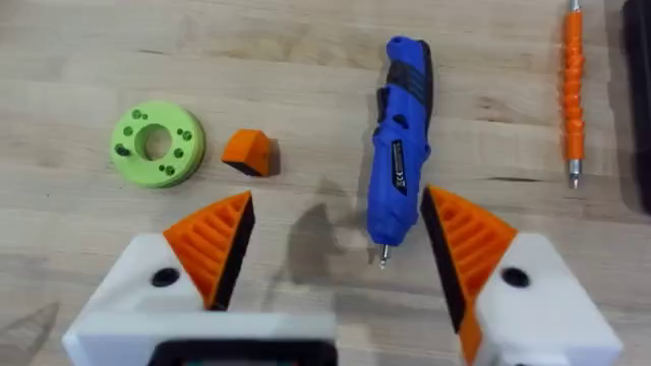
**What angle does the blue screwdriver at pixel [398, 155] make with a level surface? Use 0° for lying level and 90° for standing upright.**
3°.

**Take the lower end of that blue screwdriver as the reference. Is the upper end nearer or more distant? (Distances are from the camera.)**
More distant.

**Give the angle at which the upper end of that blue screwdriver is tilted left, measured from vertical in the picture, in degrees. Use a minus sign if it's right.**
-7

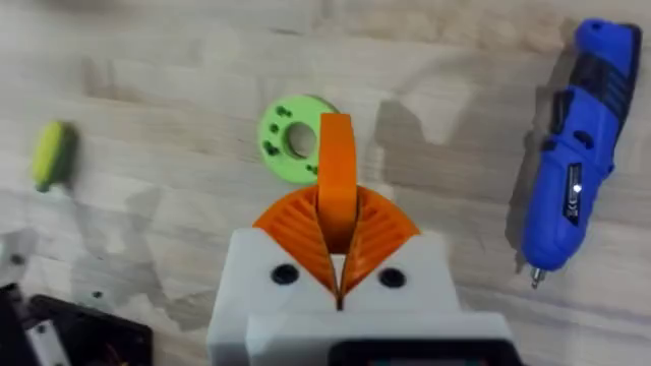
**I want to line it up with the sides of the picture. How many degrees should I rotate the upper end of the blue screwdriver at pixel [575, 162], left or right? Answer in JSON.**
{"turn": "left", "degrees": 18}

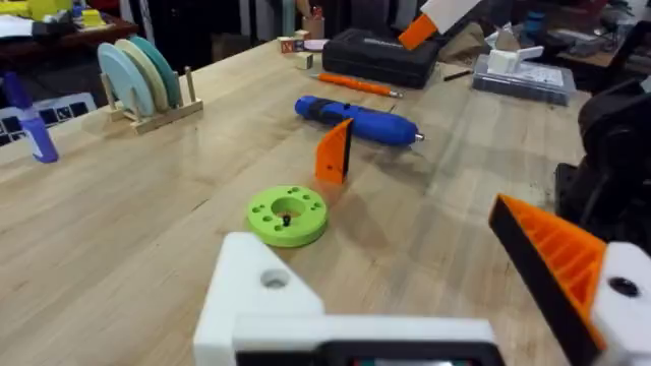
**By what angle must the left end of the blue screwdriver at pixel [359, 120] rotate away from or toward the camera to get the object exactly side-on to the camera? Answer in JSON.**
{"turn": "toward", "degrees": 24}

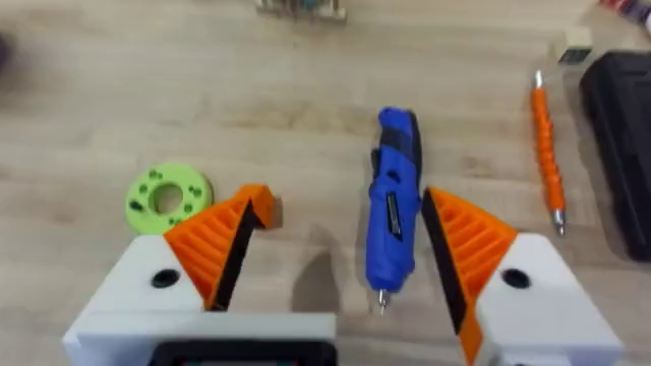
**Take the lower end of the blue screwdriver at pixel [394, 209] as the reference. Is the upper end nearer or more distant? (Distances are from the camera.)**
More distant.

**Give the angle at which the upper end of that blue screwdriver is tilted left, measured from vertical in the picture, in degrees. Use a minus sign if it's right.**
-5

